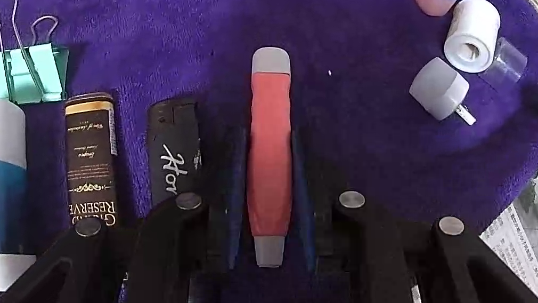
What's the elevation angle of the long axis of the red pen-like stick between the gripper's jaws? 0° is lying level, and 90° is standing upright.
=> 1°
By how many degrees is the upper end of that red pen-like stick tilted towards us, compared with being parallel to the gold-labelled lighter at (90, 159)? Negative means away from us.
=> 0
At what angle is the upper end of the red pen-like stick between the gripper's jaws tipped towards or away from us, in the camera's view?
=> 15° away
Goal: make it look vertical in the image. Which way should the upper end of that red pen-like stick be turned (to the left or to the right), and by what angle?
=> 0°
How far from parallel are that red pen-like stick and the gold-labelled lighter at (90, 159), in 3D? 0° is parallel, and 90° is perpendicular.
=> 16°
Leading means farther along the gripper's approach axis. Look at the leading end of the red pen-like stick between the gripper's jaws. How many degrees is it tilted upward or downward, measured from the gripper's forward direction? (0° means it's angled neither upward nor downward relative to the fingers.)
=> 43° up
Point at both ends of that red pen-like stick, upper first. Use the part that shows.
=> (270, 47) and (269, 267)
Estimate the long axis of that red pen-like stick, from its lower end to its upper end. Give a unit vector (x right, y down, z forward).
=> [0.00, -0.97, 0.25]
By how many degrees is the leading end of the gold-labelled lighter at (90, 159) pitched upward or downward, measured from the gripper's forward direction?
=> 43° up
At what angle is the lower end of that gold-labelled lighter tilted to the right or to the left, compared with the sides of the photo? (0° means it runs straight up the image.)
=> 4° right
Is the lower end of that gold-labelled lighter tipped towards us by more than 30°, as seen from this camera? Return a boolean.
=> false
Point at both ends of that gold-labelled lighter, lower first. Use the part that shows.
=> (97, 226) and (87, 91)
